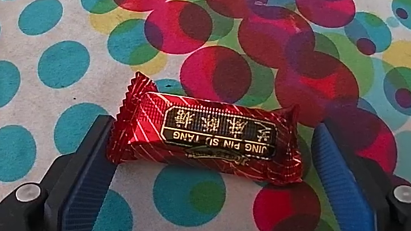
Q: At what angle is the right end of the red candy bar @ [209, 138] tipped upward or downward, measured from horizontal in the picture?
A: Downward by 12 degrees.
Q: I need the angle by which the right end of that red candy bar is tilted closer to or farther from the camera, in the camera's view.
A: Farther from the camera by 1 degree.
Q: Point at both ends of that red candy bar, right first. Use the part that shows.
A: [306, 155] and [114, 115]
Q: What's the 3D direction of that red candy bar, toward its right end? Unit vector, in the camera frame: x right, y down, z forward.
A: [0.98, 0.21, -0.01]
